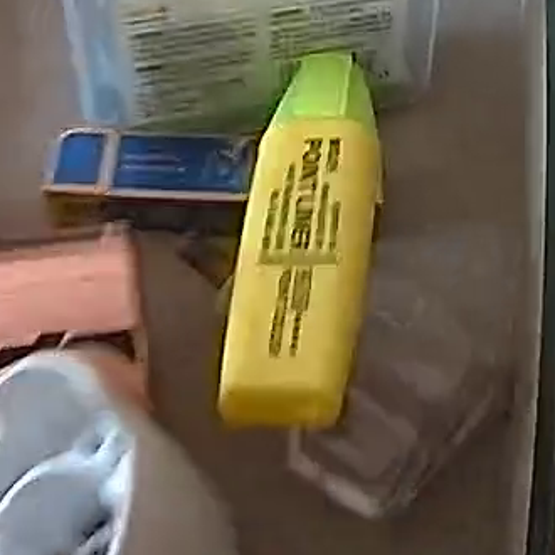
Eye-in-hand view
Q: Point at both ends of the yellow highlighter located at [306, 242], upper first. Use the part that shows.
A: [340, 51] and [270, 432]
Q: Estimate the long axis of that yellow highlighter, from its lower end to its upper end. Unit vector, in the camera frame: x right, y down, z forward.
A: [0.15, -0.77, 0.62]
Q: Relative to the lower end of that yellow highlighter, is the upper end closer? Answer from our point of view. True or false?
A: False.
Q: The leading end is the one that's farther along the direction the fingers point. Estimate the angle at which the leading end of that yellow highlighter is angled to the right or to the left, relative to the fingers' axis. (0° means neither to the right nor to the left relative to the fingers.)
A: Right by 10°.
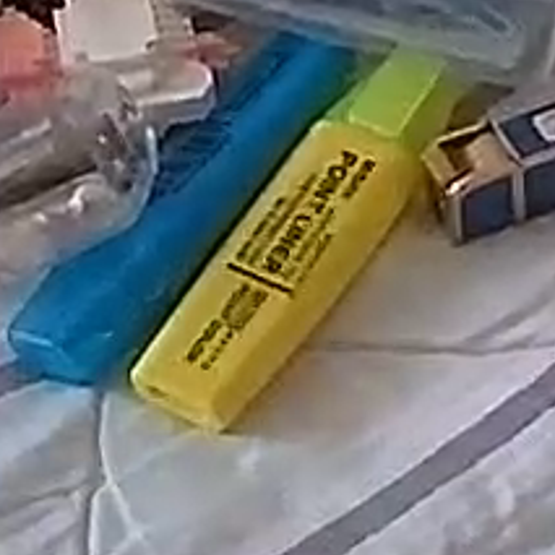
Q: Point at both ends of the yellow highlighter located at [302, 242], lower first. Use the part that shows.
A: [167, 416] and [432, 62]
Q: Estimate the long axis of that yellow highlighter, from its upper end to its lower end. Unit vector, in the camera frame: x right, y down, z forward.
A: [-0.51, 0.73, -0.45]
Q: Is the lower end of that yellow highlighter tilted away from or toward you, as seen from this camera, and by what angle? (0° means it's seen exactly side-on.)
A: Toward by 29°.
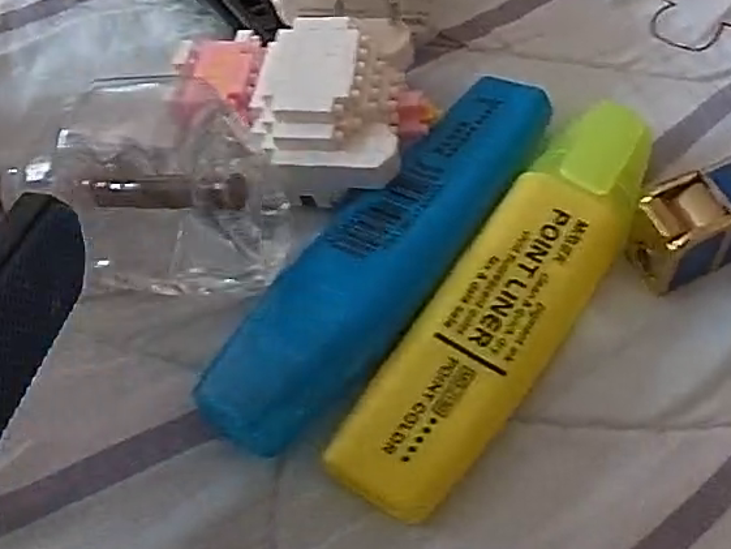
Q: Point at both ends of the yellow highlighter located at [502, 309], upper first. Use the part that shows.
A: [626, 109] and [366, 500]
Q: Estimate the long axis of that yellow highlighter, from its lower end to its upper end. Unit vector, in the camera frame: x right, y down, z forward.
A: [0.58, -0.72, 0.38]
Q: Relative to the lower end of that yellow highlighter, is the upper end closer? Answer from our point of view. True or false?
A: False.
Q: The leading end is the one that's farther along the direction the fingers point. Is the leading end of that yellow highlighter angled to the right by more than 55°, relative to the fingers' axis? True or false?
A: False.
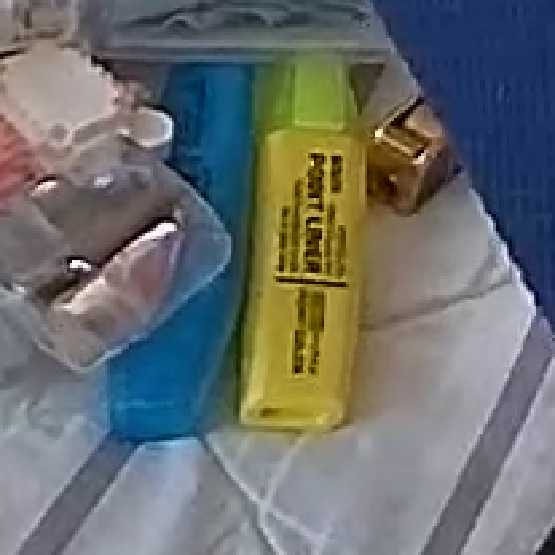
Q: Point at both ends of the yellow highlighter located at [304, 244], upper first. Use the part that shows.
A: [311, 54] and [290, 431]
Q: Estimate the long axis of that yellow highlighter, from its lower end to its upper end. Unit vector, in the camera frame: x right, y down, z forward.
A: [0.01, -0.79, 0.62]
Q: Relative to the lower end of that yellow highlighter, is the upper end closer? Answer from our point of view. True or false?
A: False.
